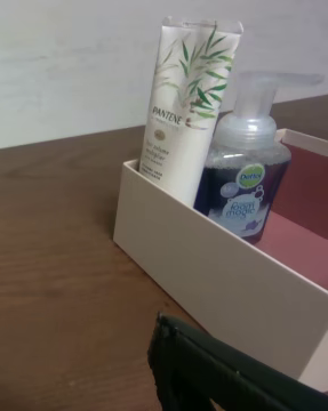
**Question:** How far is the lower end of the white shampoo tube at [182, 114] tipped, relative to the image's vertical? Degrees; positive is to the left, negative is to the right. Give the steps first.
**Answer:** Ends: lower [164, 202]; upper [202, 15]
Result: 12

